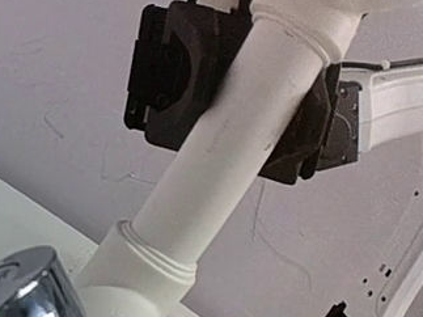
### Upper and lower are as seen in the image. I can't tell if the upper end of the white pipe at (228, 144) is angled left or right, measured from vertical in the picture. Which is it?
Right

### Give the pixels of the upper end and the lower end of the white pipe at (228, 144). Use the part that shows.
(292, 32) and (157, 252)

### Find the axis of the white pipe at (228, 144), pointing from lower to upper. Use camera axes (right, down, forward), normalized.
(0.55, -0.84, -0.03)

